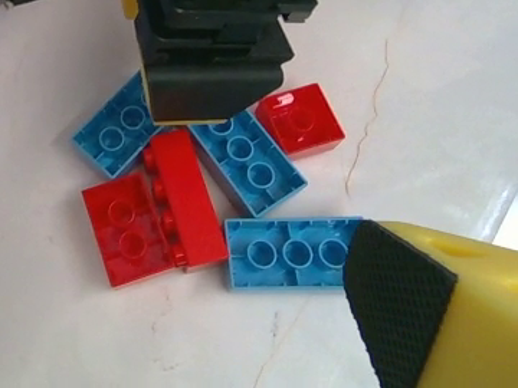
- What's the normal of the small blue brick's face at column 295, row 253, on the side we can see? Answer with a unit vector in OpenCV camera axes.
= x=0.15, y=-0.25, z=-0.96
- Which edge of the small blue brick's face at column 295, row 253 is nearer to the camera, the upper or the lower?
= Lower.
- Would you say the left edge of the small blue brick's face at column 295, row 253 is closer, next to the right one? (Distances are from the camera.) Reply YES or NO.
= YES
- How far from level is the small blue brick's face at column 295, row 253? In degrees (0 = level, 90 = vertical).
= 2 deg.
